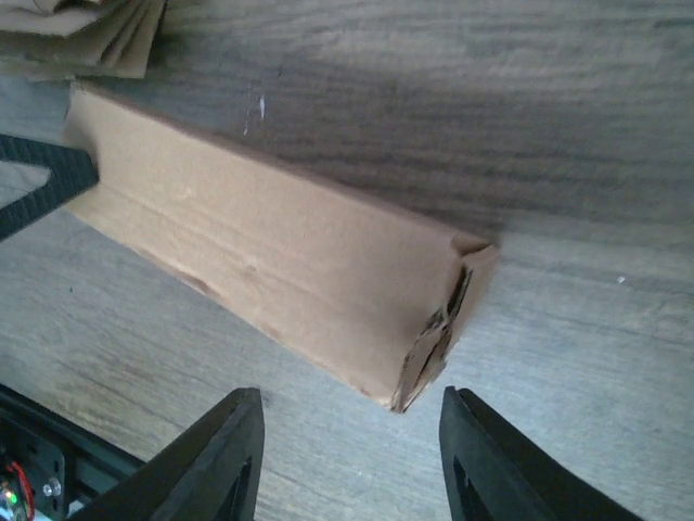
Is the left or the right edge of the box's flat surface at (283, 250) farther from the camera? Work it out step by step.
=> Normal (right, down, forward): [-0.40, -0.03, -0.91]
Result: left
